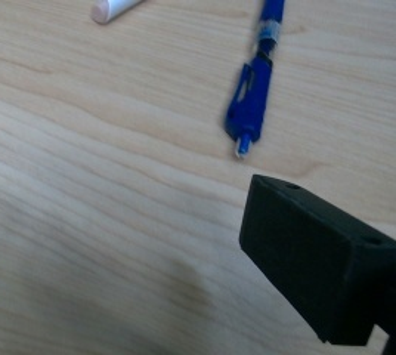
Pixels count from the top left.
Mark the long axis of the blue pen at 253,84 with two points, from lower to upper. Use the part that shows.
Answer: 233,156 and 276,0
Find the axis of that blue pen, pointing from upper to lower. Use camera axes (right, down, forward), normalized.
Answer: x=-0.25, y=0.79, z=-0.56
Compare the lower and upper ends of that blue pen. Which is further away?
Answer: Upper.
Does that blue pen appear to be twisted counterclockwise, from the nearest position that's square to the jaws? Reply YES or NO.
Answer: NO
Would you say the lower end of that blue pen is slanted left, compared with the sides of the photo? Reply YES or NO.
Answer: YES
